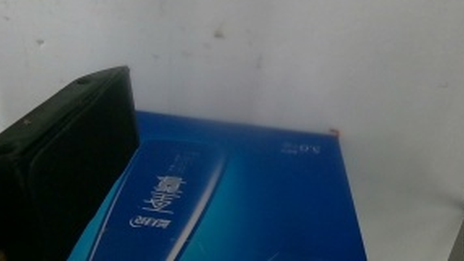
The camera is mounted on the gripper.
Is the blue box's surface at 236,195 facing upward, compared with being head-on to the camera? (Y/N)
Y

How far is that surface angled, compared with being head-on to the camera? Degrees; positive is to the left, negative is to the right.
-7

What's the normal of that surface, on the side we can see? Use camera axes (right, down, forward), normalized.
(0.07, -0.86, -0.50)

